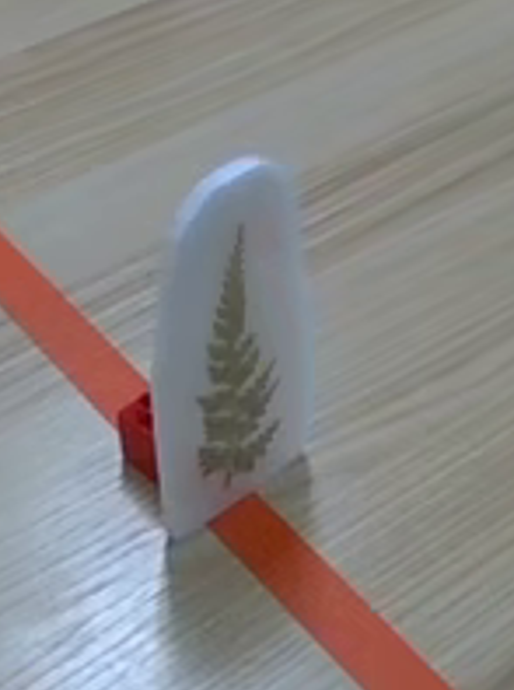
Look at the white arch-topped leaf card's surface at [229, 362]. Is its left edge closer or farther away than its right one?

Closer

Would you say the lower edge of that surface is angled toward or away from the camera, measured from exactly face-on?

Away

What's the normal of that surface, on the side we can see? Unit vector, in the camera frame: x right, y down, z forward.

(0.70, 0.45, -0.56)

